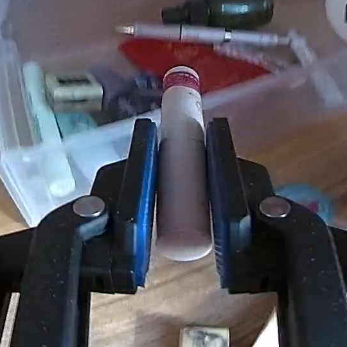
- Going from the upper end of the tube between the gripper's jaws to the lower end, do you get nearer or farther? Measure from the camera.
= nearer
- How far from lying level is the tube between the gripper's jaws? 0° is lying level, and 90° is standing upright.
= 1 degree
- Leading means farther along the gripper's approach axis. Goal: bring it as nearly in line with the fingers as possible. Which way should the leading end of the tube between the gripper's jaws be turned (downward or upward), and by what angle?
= turn it 21 degrees down
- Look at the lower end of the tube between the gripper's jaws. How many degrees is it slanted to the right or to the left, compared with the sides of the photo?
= 1 degree right
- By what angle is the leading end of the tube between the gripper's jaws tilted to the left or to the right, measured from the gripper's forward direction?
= 1 degree left
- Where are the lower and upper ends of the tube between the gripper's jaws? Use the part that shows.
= (x=185, y=262) and (x=180, y=65)
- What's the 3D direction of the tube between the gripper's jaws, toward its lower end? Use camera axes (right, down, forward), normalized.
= (0.00, 0.84, -0.55)
